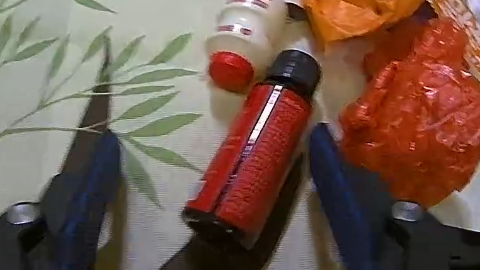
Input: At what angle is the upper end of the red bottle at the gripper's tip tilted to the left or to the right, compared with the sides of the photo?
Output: 25° to the right
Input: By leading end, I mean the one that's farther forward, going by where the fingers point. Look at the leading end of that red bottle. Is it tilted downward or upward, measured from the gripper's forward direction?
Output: upward
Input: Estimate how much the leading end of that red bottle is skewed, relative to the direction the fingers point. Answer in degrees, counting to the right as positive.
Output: 30
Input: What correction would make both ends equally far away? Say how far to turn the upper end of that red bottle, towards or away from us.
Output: turn it 30° towards us
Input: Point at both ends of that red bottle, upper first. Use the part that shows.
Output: <304, 51> and <214, 240>
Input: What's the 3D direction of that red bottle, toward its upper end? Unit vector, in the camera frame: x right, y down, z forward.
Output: x=0.40, y=-0.78, z=0.47
